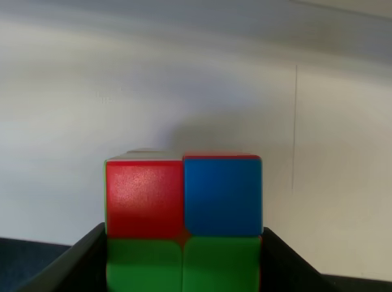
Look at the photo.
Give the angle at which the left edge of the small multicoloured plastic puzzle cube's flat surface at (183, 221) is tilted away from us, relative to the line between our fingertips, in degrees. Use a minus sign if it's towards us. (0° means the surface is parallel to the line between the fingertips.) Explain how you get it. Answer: Normal (right, down, forward): [0.01, -0.01, -1.00]
Line between the fingertips: [1.00, 0.00, -0.04]
Result: -3
